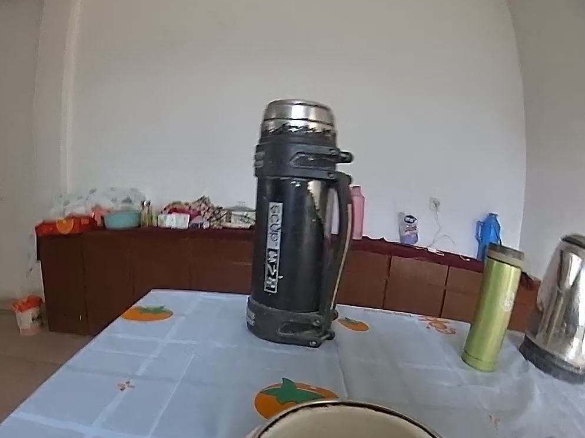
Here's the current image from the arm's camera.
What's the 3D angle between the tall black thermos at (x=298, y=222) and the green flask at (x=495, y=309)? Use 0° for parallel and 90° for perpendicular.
5 degrees
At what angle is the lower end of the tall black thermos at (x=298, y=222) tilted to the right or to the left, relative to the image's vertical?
left by 1 degree
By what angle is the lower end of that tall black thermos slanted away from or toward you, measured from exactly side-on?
away by 3 degrees
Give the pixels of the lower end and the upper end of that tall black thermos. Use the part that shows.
(x=293, y=345) and (x=298, y=100)
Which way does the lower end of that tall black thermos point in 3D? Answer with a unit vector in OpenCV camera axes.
(-0.03, 1.00, 0.04)
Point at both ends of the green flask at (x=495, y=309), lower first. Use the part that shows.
(x=477, y=370) and (x=507, y=247)
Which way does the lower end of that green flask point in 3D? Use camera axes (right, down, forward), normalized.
(-0.11, 0.99, 0.02)
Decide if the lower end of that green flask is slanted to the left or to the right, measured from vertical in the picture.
left
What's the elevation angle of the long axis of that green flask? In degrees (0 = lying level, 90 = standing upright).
87 degrees
